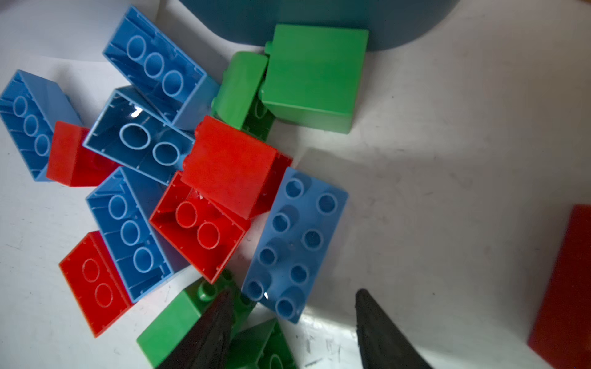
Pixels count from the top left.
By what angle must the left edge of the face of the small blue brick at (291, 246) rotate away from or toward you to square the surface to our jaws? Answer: Turn it 11° toward me
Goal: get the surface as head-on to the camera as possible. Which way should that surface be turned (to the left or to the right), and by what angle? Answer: Turn it 12° right
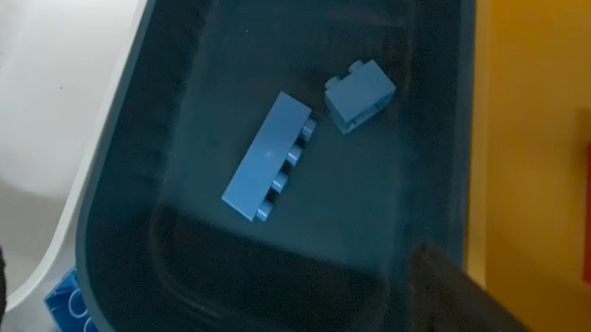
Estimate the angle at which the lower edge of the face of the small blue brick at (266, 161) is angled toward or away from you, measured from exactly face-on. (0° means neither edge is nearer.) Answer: 5° toward
